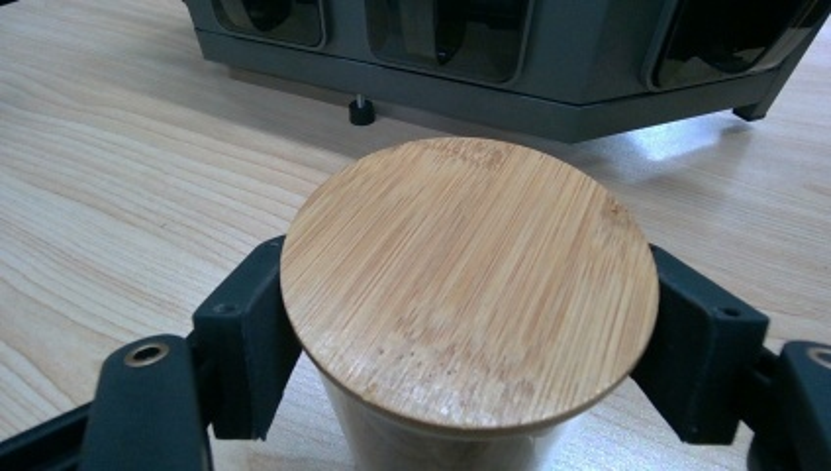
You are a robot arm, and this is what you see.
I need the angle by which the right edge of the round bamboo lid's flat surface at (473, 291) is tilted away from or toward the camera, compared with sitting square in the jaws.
Toward the camera by 2°
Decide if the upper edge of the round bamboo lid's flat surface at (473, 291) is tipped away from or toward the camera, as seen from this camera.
Away from the camera
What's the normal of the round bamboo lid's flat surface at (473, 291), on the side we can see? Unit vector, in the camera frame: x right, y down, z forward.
x=-0.03, y=-0.68, z=-0.74
